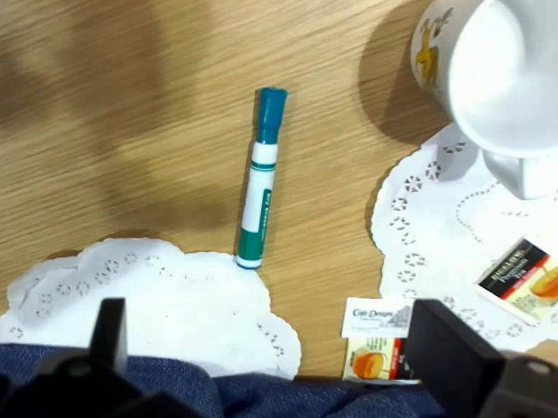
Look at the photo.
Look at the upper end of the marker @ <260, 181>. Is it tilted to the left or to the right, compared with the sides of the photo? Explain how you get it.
Ends: upper <275, 88>; lower <247, 268>
Result: To the right
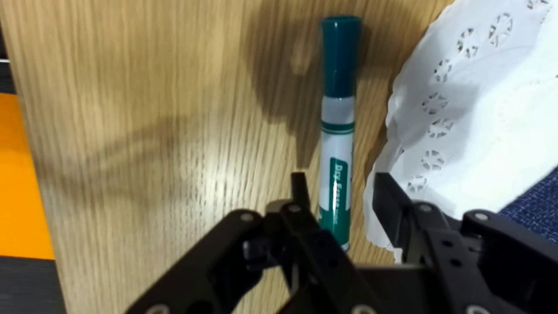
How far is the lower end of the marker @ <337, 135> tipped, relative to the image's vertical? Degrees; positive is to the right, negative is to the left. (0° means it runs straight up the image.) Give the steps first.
Ends: lower <332, 249>; upper <342, 15>
Result: -2
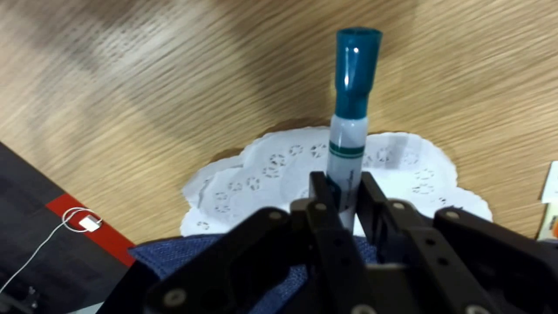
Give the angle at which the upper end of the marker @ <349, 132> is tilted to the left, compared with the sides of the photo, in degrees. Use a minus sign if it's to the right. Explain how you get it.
Ends: upper <360, 27>; lower <339, 230>
Result: -6
